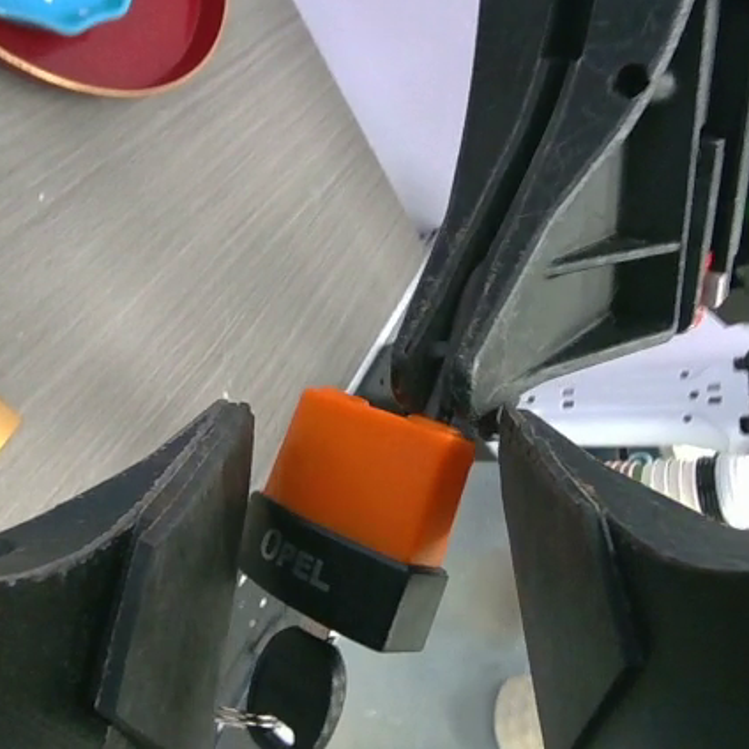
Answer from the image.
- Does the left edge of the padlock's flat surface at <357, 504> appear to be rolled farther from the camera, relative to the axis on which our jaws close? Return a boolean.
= True
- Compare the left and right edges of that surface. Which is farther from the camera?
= The left edge.
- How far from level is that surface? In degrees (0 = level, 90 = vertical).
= 73°.
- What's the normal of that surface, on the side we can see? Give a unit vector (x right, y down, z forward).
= (-0.34, -0.25, -0.91)
